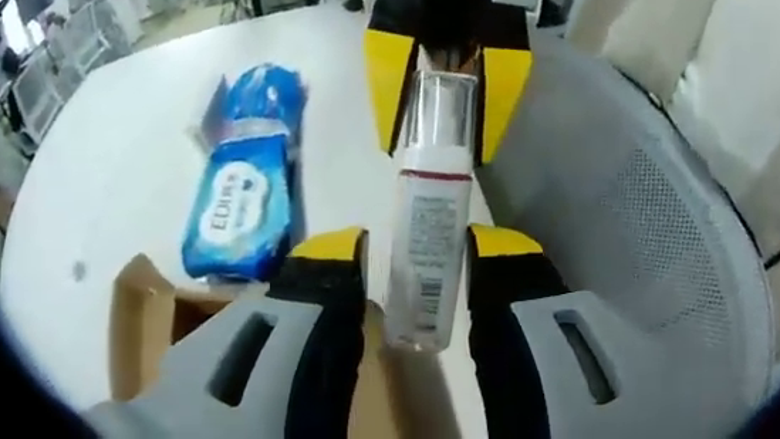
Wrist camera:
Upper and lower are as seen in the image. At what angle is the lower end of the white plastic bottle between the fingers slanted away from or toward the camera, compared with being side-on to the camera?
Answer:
Away by 9°.
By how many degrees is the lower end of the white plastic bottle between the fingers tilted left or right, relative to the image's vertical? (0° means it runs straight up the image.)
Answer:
Left by 7°.
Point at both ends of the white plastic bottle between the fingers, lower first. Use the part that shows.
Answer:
<413, 350> and <446, 73>
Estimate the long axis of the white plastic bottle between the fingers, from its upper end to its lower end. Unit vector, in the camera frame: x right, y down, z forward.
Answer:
x=-0.12, y=0.98, z=0.16
